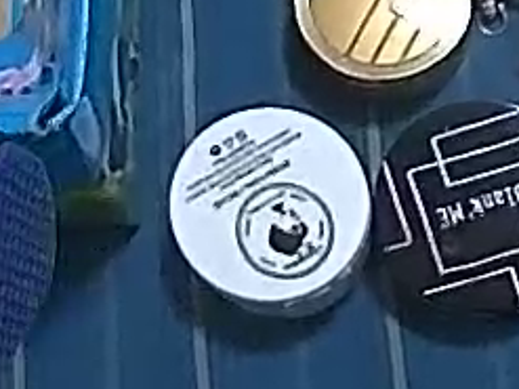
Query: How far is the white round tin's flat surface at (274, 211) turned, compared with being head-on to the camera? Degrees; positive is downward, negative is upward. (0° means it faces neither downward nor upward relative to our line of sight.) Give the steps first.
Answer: Normal (right, down, forward): (-0.13, -0.25, -0.96)
Result: -14
